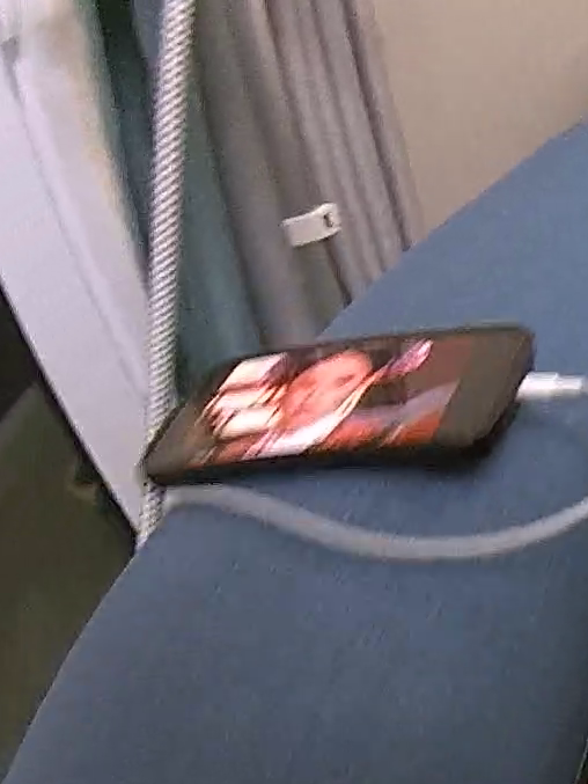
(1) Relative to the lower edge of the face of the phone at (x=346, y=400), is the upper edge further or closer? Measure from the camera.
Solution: Further
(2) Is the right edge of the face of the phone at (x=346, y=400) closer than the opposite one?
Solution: Yes
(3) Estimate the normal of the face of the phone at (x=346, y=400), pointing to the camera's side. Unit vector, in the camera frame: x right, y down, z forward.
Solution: [-0.34, -0.80, -0.48]
